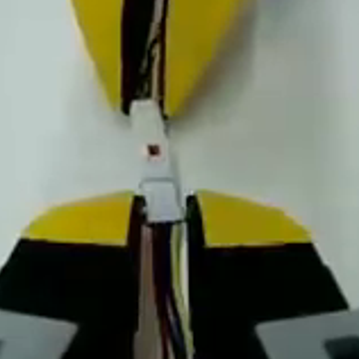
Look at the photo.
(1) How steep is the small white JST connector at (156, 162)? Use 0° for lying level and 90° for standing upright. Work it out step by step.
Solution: Ends: lower (168, 223); upper (144, 99)
Axis, upper to lower (right, down, forward): (0.19, 0.90, -0.39)
Up: (-0.09, -0.42, -0.90)
Result: 3 degrees
